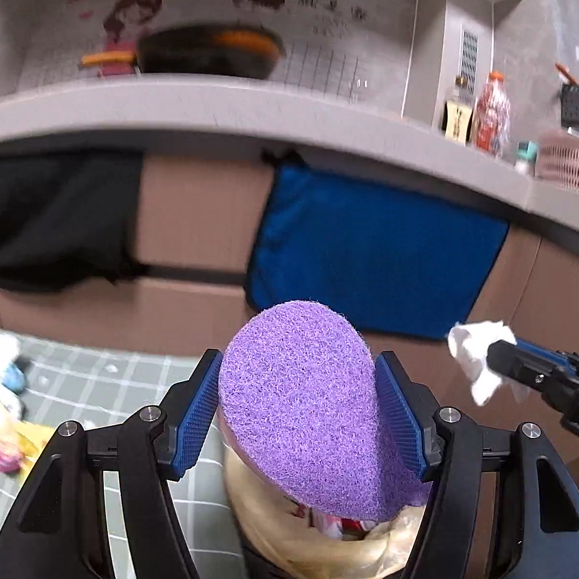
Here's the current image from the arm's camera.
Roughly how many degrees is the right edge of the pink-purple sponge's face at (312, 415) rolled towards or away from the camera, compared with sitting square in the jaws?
away by 11 deg
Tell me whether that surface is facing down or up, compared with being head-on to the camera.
up
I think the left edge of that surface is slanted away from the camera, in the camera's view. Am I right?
no
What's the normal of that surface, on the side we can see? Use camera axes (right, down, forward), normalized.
[0.18, -0.54, -0.82]
